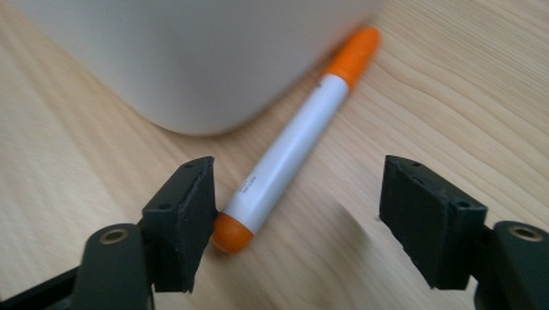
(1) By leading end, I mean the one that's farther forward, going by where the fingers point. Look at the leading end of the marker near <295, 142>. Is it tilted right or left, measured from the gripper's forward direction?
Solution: right
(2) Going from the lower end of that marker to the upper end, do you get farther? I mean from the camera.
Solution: yes
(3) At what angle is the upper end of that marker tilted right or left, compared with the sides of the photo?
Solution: 34 degrees right
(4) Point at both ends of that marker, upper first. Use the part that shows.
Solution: <373, 27> and <221, 250>
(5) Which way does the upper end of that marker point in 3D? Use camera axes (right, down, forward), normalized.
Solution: [0.52, -0.74, 0.42]
